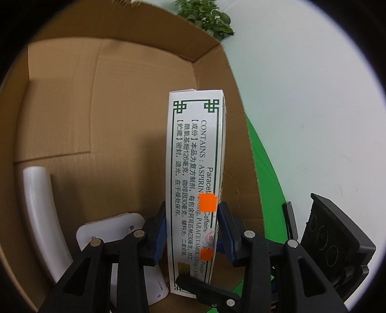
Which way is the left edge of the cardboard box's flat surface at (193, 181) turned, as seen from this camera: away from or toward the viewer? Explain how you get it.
Normal (right, down, forward): [-0.20, 0.00, -0.98]
Result: Away.
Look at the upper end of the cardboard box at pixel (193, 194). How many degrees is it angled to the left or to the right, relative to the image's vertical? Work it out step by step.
Ends: upper (194, 88); lower (193, 297)
Result: 0°.
